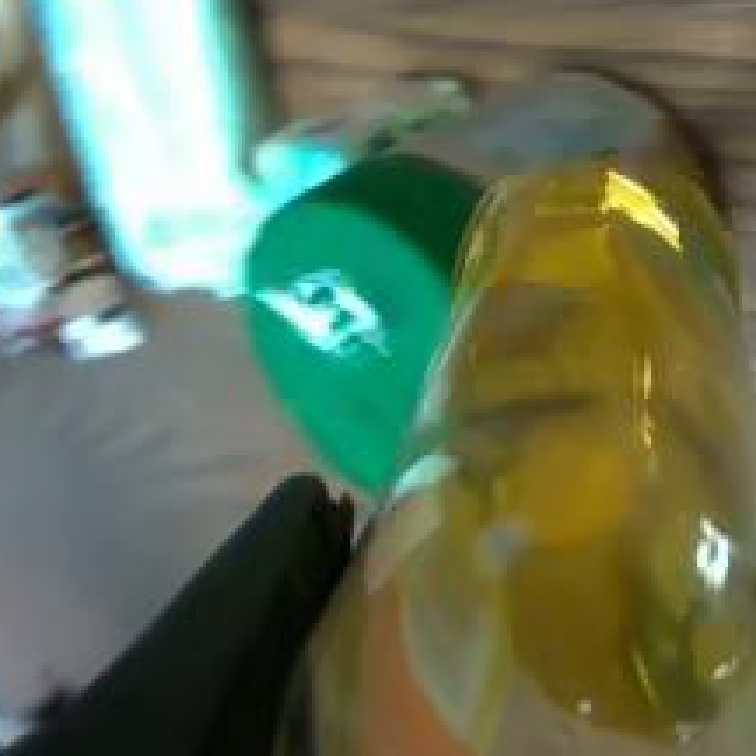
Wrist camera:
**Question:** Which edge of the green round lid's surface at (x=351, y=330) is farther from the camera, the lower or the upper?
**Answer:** lower

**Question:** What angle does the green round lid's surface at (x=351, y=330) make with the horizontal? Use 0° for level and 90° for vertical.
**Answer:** 1 deg

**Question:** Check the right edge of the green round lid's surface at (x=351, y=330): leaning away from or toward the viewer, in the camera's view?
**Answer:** toward

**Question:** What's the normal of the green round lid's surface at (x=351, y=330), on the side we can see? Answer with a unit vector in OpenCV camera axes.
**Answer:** [-0.67, 0.46, -0.58]

